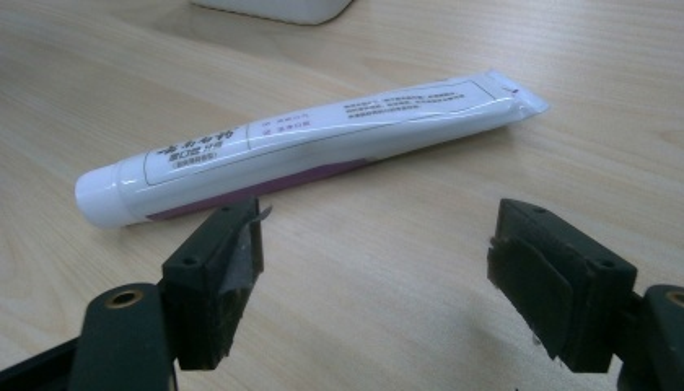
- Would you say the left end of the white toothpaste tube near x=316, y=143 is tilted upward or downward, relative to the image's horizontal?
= down
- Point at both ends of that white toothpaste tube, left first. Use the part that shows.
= x=79, y=207 and x=544, y=83
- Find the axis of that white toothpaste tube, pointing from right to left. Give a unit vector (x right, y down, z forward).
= (-0.97, 0.26, -0.02)
